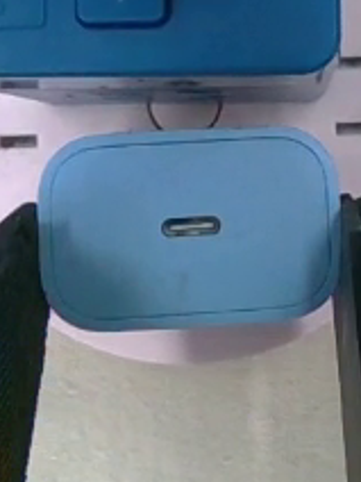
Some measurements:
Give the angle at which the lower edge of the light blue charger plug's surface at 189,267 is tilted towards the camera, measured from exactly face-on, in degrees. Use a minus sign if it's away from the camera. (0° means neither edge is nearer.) -7
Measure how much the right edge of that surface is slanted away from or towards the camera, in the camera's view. Towards by 2°.
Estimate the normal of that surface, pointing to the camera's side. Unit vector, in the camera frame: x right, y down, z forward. x=-0.04, y=0.10, z=-0.99
